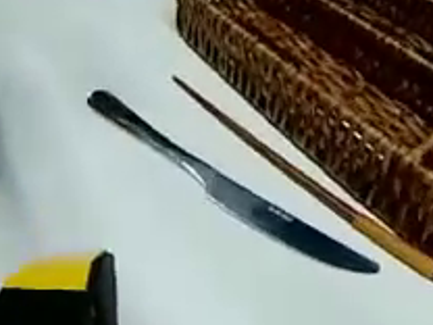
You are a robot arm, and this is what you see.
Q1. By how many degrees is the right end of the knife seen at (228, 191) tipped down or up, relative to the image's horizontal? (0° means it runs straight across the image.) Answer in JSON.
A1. {"direction": "down", "degrees": 34}

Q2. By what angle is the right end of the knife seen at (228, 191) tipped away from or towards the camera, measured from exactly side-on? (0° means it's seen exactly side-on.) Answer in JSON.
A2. {"direction": "towards", "degrees": 28}

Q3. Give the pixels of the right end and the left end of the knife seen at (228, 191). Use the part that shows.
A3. (372, 278) and (92, 92)

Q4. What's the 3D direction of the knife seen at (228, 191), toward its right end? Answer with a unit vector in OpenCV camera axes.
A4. [0.75, 0.49, -0.45]

